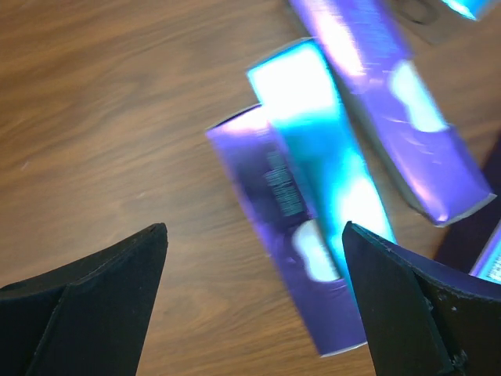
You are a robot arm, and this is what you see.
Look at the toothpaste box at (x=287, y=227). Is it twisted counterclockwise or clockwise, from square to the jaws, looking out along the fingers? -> Counterclockwise
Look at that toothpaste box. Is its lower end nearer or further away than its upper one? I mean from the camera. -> Further away
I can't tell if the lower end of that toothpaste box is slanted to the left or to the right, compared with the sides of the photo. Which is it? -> To the right
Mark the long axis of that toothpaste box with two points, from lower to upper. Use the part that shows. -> (x=347, y=351) and (x=233, y=115)
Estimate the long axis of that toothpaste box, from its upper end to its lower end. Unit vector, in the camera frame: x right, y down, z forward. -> (0.44, 0.89, 0.15)
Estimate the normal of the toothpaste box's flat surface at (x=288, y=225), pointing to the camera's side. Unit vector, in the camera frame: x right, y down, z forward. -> (-0.13, 0.23, -0.96)
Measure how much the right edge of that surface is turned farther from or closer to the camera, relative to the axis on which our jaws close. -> Closer to the camera by 6 deg
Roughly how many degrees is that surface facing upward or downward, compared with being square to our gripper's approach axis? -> Upward by 36 deg
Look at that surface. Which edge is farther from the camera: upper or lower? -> The lower edge
